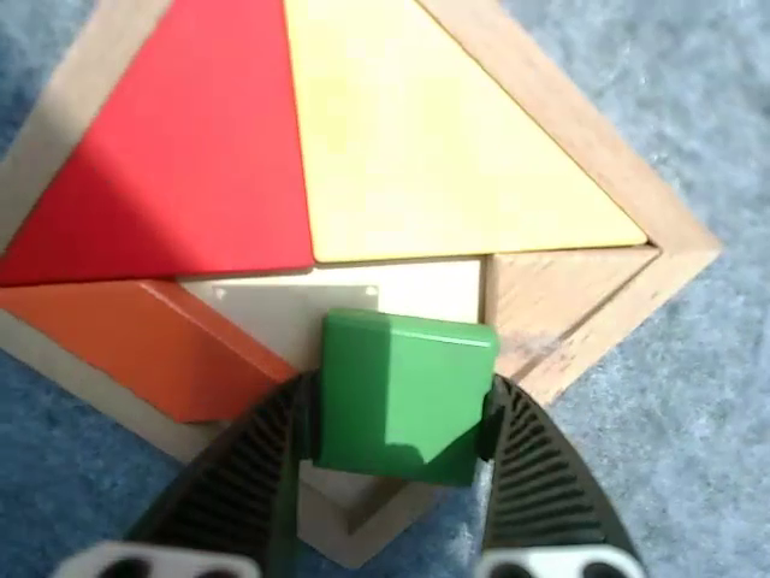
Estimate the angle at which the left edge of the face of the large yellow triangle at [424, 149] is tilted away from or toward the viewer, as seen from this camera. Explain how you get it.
Normal (right, down, forward): x=-0.01, y=0.33, z=-0.94
Result: toward by 4 deg
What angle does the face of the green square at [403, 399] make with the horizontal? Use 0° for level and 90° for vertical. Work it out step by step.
Normal (right, down, forward): x=-0.08, y=0.26, z=-0.96
Up: x=-0.02, y=0.35, z=-0.94
Result: 7 deg
